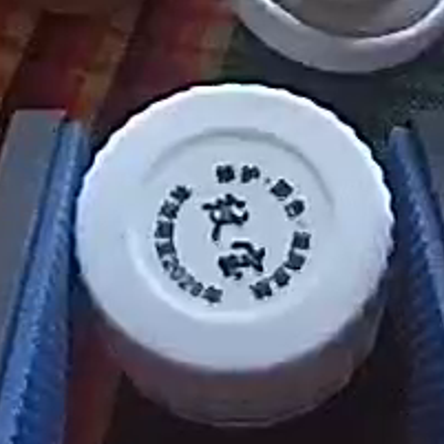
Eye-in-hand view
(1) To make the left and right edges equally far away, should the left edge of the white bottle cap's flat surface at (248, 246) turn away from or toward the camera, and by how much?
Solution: Turn it toward the camera by 2 degrees.
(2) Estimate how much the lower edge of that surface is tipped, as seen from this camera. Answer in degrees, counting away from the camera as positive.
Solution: -12
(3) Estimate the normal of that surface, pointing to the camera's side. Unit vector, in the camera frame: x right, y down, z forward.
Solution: (-0.06, -0.23, -0.97)
